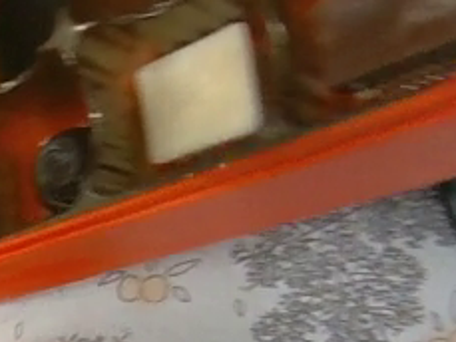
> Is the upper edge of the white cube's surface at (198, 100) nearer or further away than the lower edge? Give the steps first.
Normal (right, down, forward): [-0.29, -0.26, -0.92]
Result: further away
